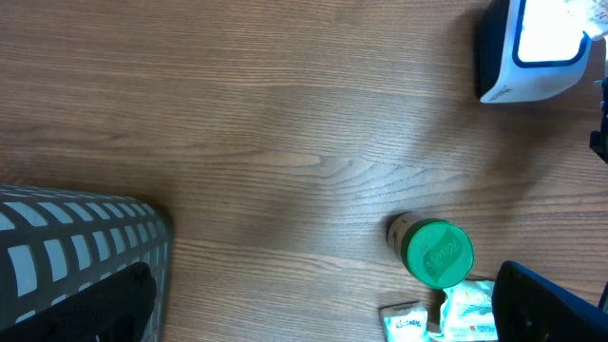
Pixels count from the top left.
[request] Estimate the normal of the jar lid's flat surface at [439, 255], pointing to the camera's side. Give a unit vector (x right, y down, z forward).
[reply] [0.02, -0.01, -1.00]
